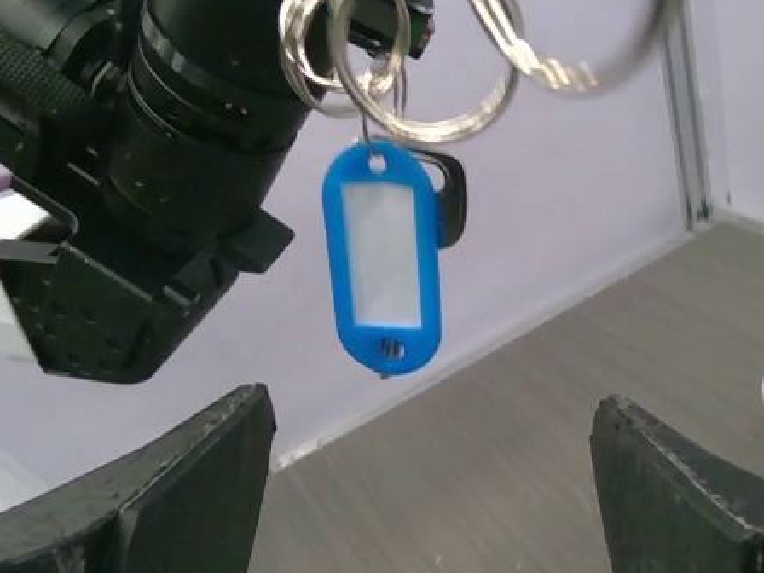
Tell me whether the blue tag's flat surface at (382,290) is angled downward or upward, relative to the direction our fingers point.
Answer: Up.
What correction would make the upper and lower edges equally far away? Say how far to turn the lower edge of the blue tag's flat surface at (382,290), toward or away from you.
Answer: Turn it 28 degrees toward me.
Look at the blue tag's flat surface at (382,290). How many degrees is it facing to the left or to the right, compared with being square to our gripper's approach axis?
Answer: 5 degrees left.
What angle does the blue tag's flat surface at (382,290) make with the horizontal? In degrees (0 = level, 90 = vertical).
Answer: 88 degrees.
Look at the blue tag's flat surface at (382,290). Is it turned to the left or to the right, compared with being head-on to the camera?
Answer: Left.
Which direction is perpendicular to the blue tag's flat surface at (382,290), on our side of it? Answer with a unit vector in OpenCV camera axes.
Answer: [-0.14, 0.47, -0.87]
